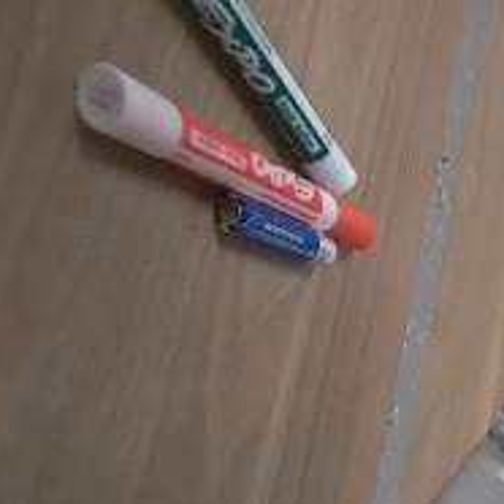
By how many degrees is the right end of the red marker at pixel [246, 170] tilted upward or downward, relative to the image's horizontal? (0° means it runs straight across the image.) Down by 27°.
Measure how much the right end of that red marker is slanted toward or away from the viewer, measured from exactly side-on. Away by 44°.
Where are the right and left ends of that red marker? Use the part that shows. [374, 235] and [77, 85]
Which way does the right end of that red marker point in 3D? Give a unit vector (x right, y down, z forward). (0.69, 0.19, 0.70)
